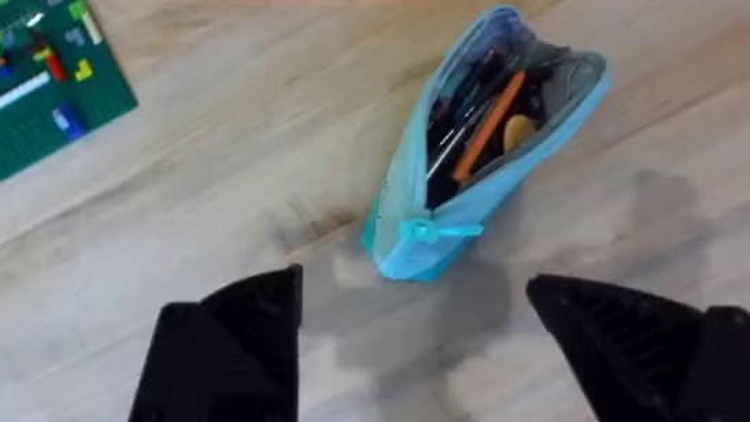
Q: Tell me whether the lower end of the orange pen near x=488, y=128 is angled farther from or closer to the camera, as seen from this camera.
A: closer to the camera
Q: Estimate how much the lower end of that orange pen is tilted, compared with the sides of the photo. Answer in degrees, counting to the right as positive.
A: -33
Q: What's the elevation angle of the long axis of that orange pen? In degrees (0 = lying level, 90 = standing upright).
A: 3 degrees
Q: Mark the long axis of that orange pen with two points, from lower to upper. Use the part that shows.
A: x=455, y=180 and x=524, y=71
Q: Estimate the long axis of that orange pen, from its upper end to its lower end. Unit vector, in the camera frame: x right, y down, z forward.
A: [-0.53, 0.82, -0.23]
